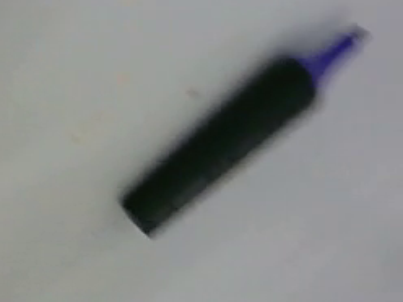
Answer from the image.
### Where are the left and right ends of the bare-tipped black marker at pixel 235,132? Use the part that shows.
133,220 and 358,26

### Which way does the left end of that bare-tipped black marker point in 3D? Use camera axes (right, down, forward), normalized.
[-0.71, 0.67, -0.20]

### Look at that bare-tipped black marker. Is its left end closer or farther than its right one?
closer

